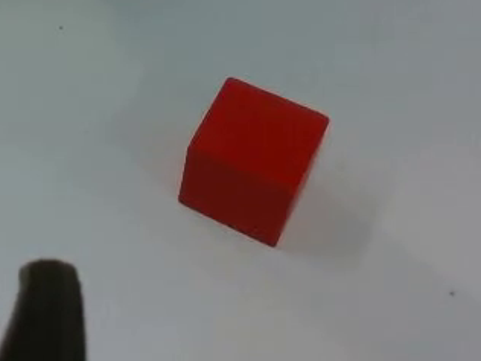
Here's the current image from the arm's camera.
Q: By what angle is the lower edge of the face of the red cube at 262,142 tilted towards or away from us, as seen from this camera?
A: 39° towards.
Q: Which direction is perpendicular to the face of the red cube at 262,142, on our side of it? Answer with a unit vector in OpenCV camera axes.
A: (0.15, -0.59, -0.79)
